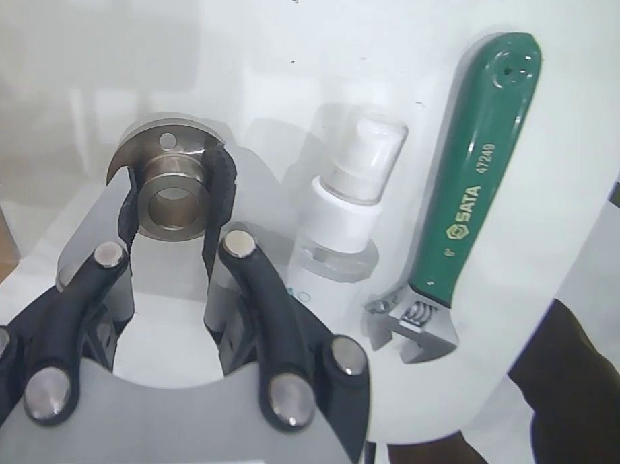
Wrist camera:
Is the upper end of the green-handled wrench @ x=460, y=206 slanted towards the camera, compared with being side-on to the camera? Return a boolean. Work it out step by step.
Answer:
Ends: upper x=512, y=33; lower x=400, y=363
Axis, lower to upper (right, down, forward): x=0.12, y=-0.81, z=-0.58
Result: true
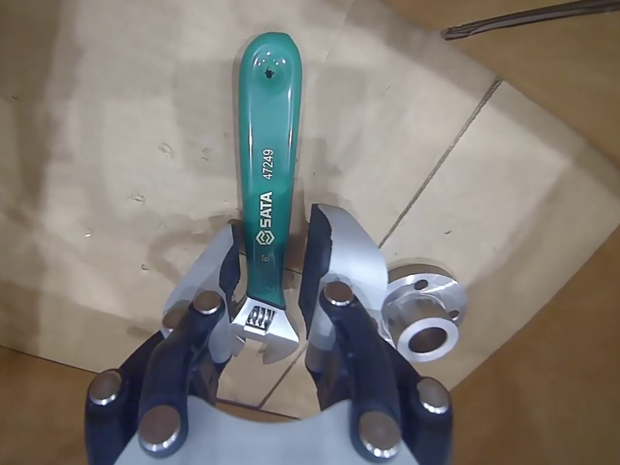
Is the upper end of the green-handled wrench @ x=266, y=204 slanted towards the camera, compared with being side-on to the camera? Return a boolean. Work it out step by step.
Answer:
Ends: upper x=272, y=32; lower x=260, y=362
Axis, lower to upper (right, down, forward): x=0.11, y=-0.88, z=-0.47
Result: true
